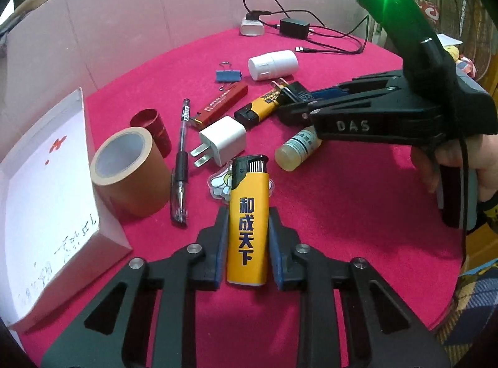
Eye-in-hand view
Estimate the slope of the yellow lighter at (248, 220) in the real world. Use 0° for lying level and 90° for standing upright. 14°
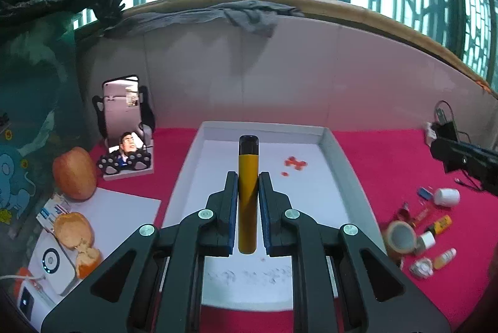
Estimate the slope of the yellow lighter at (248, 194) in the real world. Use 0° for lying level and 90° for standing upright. 50°
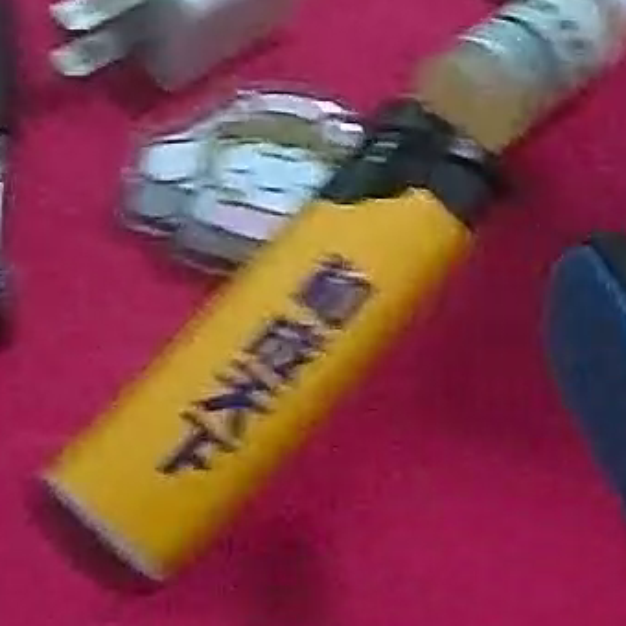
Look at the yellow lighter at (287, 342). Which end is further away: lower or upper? upper
